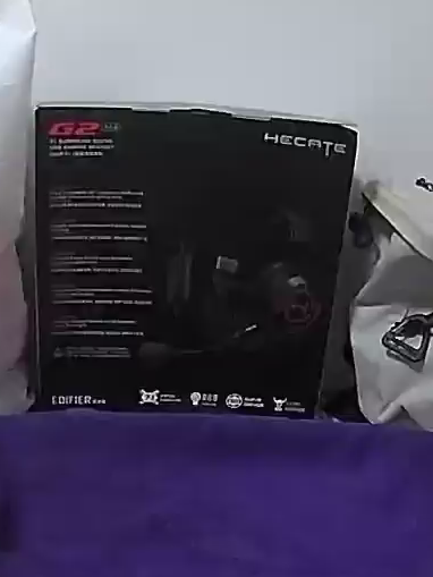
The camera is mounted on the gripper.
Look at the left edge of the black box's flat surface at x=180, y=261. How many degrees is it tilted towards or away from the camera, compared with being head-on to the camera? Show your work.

Normal (right, down, forward): x=0.12, y=0.27, z=-0.96
Result: 5 degrees towards

